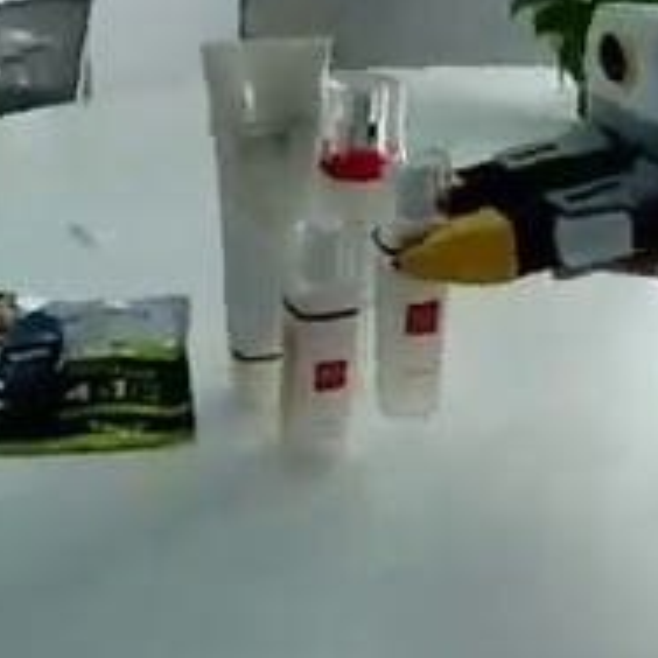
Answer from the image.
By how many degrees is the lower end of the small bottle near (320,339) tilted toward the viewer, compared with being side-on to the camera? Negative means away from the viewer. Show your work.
Ends: lower (316,456); upper (323,222)
Axis, upper to lower (right, down, forward): x=-0.03, y=0.90, z=0.42
Result: -27

